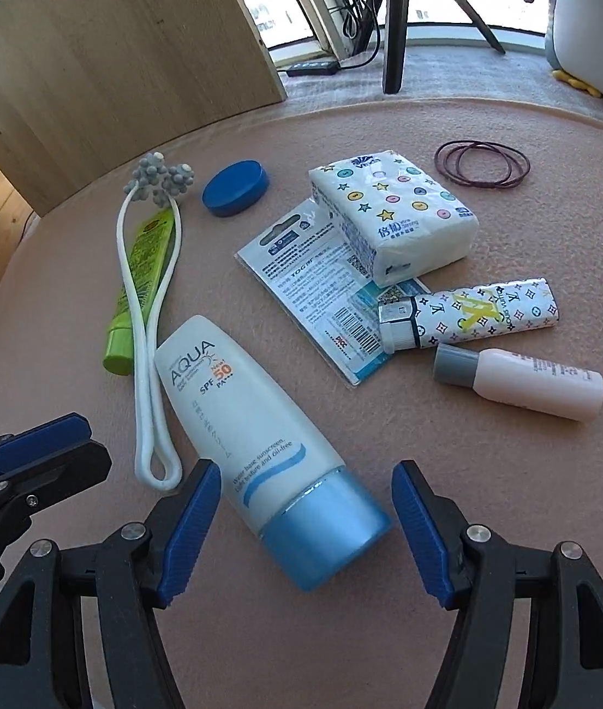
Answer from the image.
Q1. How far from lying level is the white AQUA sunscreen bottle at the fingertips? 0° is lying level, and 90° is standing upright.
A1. 1°

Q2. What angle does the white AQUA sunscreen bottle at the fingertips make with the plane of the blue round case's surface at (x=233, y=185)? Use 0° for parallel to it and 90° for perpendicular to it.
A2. 4°

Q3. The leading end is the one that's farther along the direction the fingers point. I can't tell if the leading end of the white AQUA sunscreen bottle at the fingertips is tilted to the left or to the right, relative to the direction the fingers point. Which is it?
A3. Left

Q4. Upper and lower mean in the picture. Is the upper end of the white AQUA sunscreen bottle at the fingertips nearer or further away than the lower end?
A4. Further away

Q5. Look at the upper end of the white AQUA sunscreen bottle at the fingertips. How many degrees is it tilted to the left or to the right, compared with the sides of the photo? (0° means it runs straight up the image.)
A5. 36° left

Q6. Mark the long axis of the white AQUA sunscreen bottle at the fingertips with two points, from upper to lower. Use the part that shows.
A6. (x=178, y=326) and (x=352, y=562)

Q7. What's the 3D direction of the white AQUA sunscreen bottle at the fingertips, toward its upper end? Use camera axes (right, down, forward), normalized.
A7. (-0.59, -0.62, 0.52)

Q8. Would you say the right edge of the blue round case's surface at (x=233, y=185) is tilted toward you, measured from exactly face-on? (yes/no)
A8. Yes

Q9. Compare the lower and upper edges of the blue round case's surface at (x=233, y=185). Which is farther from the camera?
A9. Upper

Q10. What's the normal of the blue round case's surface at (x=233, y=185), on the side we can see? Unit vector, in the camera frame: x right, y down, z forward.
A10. (-0.34, -0.32, -0.88)

